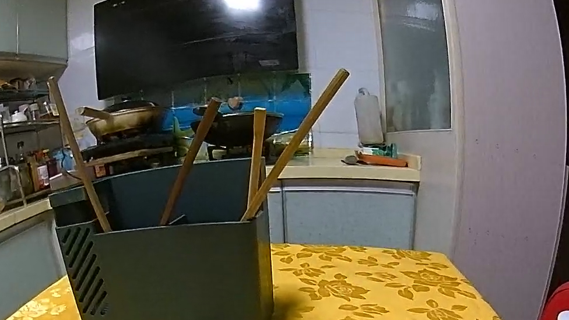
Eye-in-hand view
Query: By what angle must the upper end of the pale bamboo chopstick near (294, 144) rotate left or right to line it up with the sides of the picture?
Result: turn it left by 34 degrees
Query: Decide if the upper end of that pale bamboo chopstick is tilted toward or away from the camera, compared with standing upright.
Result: toward the camera
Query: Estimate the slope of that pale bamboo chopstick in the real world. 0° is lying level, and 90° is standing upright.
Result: 51 degrees
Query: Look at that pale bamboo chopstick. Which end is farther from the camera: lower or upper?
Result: the lower end
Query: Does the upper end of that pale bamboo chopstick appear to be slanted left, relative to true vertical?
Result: no
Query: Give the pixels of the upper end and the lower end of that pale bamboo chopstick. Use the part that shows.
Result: (346, 70) and (244, 221)
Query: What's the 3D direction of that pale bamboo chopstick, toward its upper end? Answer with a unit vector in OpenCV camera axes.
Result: x=0.48, y=-0.78, z=-0.40
